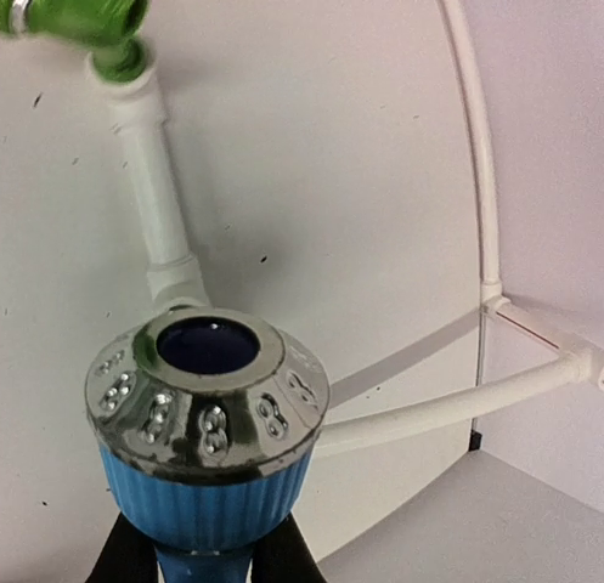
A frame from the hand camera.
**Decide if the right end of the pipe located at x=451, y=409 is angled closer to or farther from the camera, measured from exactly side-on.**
Farther from the camera

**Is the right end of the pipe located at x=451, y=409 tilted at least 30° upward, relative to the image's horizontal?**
No

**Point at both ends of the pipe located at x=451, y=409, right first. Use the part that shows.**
x=587, y=361 and x=312, y=443

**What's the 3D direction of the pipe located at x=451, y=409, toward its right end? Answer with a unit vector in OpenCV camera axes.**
x=0.97, y=-0.18, z=0.15

